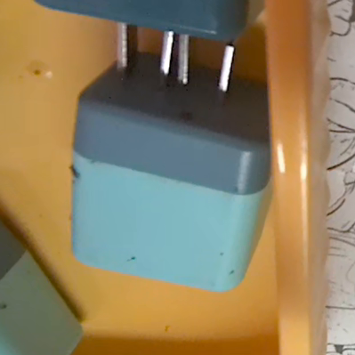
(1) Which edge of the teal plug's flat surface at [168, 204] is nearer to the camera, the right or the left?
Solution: right
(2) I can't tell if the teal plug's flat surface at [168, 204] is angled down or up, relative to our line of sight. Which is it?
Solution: down
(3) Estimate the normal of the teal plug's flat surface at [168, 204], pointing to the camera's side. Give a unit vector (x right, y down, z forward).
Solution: (-0.36, 0.57, -0.74)
